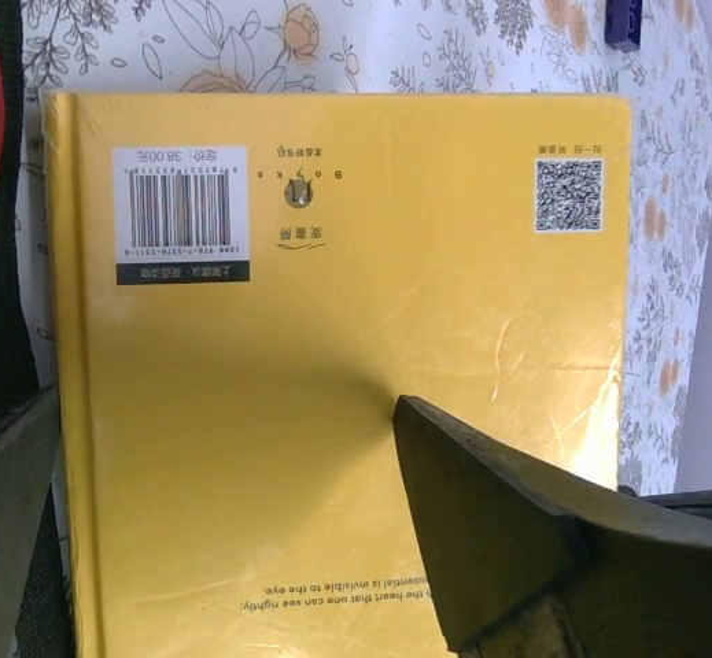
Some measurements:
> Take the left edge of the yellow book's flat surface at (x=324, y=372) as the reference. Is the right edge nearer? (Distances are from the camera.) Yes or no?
No
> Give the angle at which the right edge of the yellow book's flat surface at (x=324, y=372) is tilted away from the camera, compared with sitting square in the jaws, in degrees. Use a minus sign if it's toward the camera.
9
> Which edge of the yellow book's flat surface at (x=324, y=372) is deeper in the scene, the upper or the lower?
The lower edge
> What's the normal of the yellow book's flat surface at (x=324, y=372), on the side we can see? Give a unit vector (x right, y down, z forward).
(0.34, 0.09, -0.93)
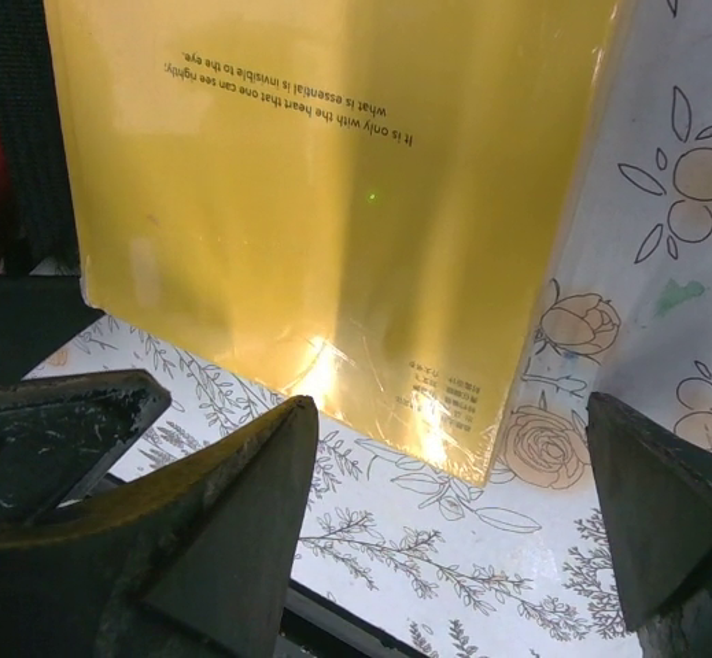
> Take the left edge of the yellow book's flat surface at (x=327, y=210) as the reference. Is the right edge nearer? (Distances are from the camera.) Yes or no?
Yes
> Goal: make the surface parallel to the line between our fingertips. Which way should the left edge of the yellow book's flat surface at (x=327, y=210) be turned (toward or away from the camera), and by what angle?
Turn it toward the camera by 23 degrees
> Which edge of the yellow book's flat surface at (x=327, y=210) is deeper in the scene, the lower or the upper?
The lower edge
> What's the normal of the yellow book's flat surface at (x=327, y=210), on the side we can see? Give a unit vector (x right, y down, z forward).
(-0.53, 0.40, -0.75)
